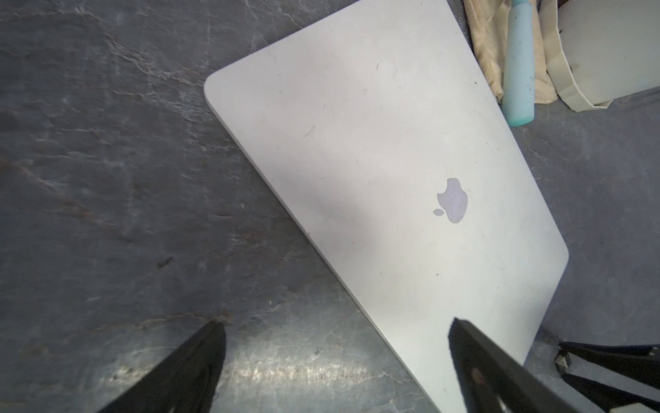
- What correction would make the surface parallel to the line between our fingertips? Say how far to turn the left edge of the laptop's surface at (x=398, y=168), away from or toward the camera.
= turn it 24° away from the camera
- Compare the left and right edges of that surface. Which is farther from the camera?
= right
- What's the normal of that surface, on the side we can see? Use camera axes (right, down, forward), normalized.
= x=0.40, y=-0.08, z=-0.91
